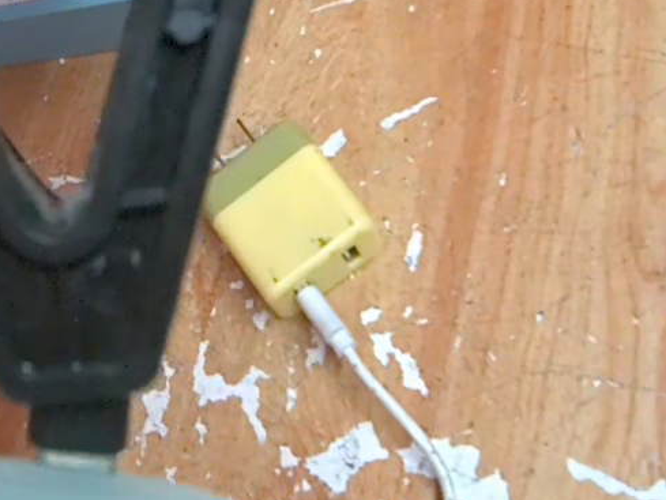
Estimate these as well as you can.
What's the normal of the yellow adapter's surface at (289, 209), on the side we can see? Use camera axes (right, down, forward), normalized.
(-0.18, -0.26, -0.95)
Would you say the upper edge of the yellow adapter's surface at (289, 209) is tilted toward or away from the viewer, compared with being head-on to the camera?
Away from the viewer.
